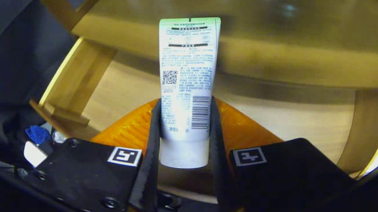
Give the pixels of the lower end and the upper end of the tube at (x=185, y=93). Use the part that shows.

(x=182, y=168) and (x=189, y=16)

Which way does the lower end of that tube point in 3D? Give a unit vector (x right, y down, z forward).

[-0.03, 0.97, 0.25]

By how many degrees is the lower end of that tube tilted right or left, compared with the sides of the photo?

Left by 2°

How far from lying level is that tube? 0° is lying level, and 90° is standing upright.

26°

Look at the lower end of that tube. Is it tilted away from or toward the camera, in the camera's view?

Away

